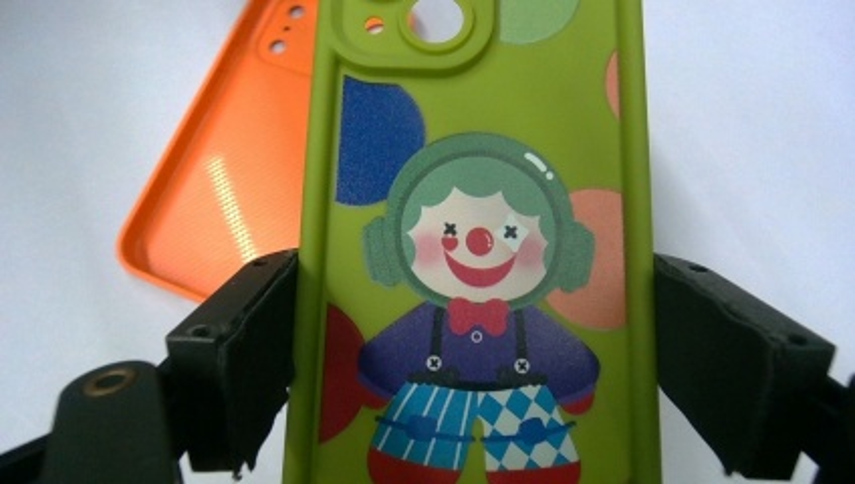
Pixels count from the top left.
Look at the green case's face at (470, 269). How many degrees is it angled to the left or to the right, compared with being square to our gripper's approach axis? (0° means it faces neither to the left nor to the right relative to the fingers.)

to the left by 1 degree

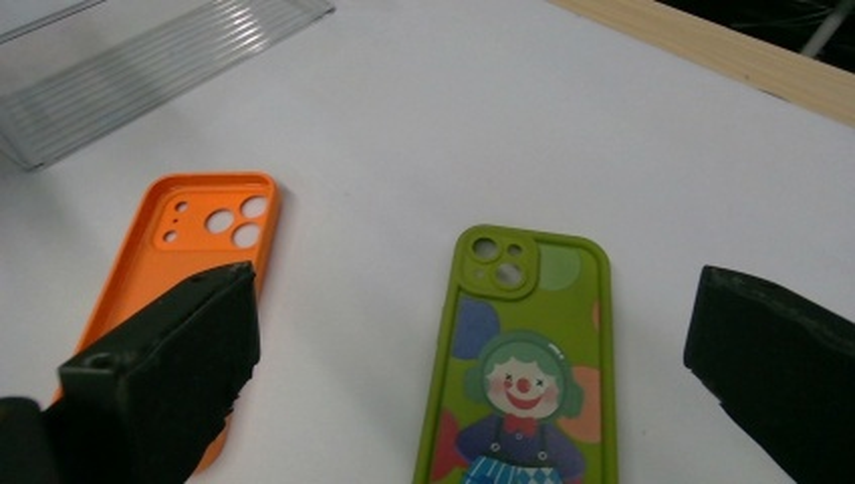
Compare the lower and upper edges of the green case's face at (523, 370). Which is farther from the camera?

the upper edge

